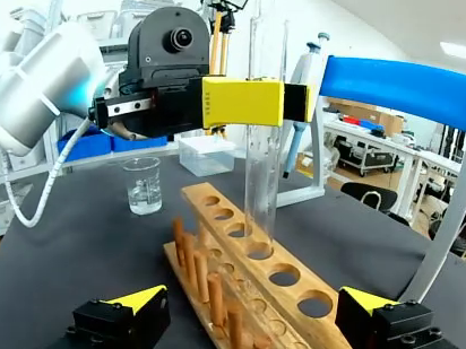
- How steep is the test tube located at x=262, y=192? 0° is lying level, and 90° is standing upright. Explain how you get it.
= Ends: lower x=258, y=259; upper x=266, y=126
Axis, upper to lower (right, down, forward): [0.00, 0.93, 0.36]
Up: [0.04, -0.94, -0.34]
Result: 87°
